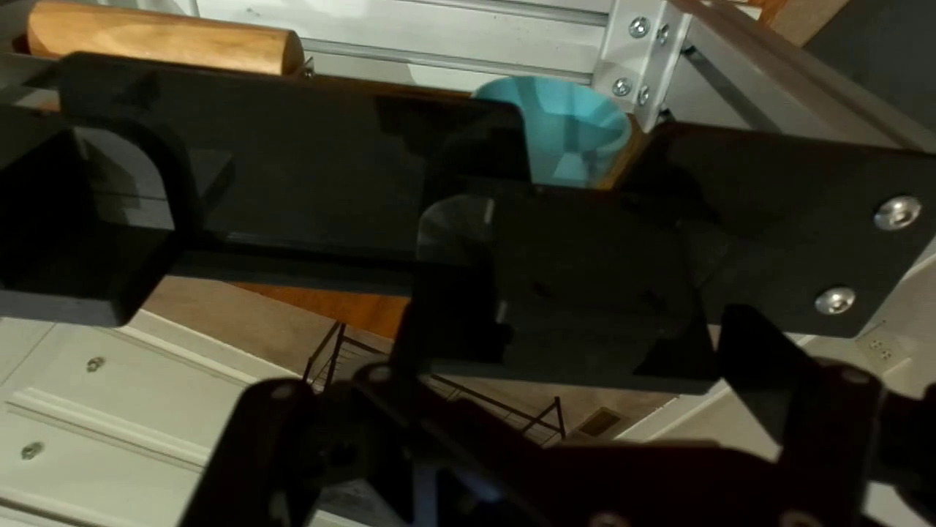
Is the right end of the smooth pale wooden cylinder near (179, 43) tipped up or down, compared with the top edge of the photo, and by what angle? Down by 5°
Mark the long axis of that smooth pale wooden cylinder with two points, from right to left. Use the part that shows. (303, 53) and (26, 30)
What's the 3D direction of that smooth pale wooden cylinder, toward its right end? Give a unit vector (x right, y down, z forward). x=1.00, y=0.05, z=0.08
